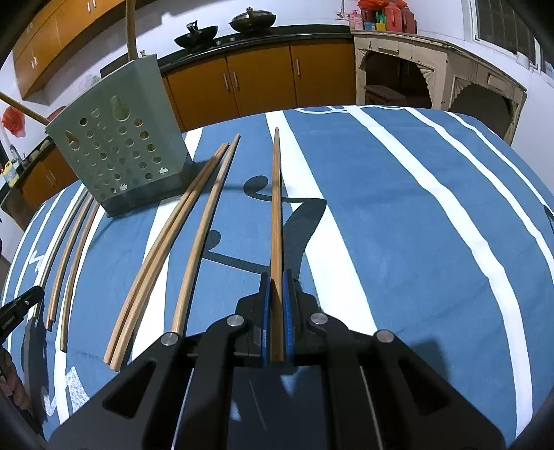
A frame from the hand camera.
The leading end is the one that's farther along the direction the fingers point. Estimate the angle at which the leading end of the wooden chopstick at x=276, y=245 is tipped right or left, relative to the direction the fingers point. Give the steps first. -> Ends: upper x=276, y=127; lower x=276, y=361
Axis, lower to upper (right, down, forward): [0.00, -0.76, 0.65]
Fingers: [0.00, -0.26, 0.97]
Result: 0°.
